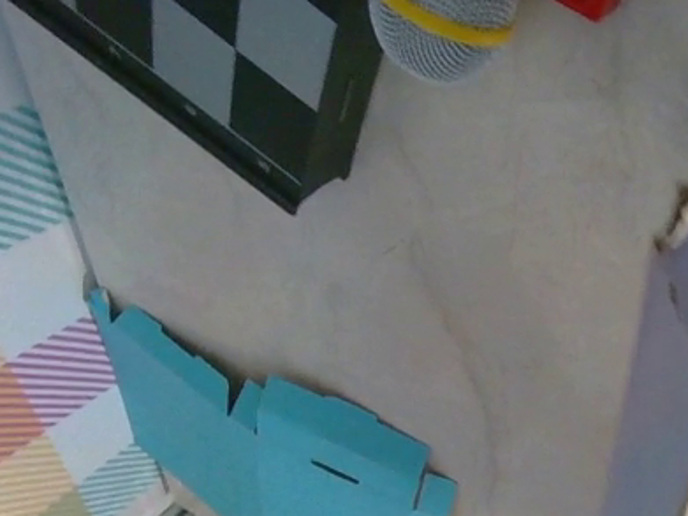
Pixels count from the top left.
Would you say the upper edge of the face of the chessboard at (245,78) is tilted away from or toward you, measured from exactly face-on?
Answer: Toward
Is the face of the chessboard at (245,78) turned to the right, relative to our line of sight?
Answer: No
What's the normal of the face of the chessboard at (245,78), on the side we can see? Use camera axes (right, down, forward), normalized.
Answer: x=-0.60, y=0.50, z=-0.62
